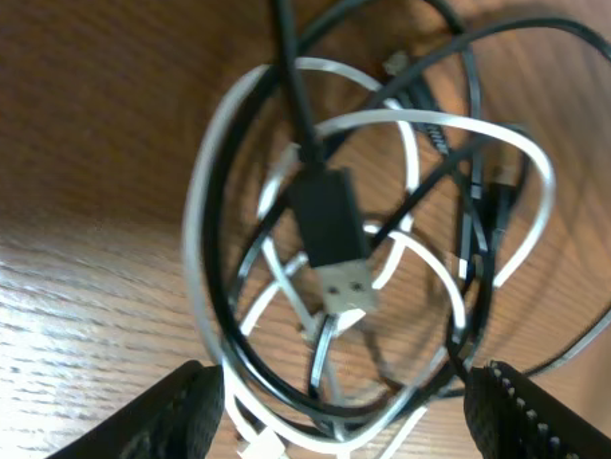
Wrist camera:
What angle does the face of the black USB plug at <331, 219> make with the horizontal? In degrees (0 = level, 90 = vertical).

42°

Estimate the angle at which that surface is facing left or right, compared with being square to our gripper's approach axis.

left by 6°

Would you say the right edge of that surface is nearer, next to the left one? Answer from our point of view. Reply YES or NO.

YES

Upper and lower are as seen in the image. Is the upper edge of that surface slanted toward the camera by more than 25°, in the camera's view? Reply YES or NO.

NO

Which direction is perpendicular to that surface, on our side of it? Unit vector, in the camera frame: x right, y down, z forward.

(-0.20, 0.25, -0.95)

